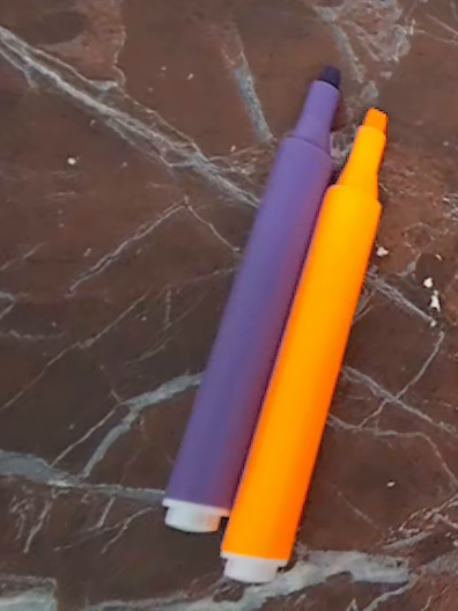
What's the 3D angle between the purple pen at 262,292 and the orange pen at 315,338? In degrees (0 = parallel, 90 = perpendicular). 1°
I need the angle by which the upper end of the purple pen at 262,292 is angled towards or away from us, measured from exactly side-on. 13° away
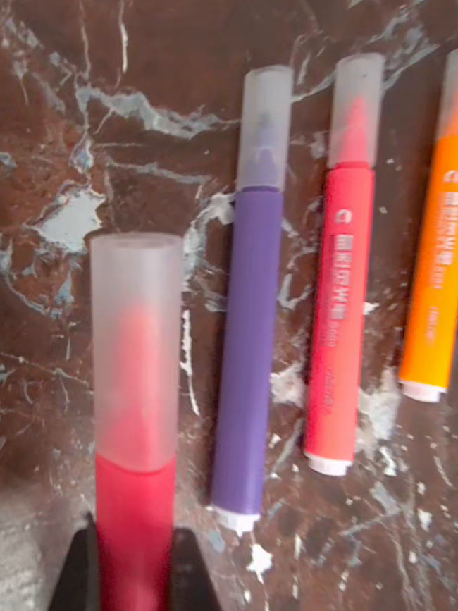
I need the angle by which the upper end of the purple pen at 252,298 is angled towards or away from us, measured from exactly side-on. 3° away
